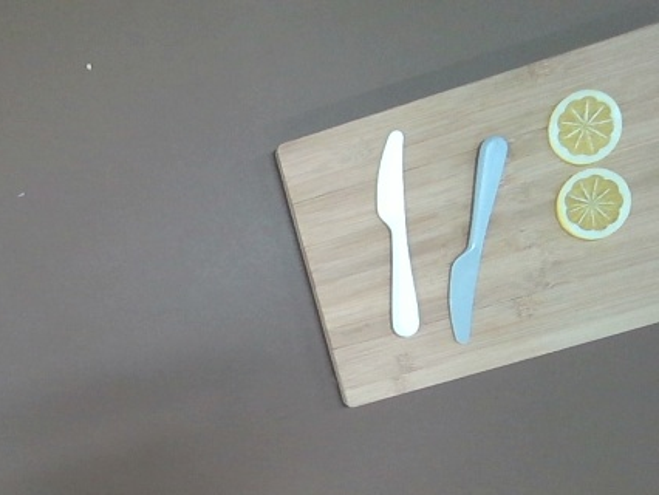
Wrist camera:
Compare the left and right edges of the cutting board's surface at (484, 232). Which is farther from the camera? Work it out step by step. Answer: Normal (right, down, forward): (0.20, -0.09, -0.98)
Result: the right edge
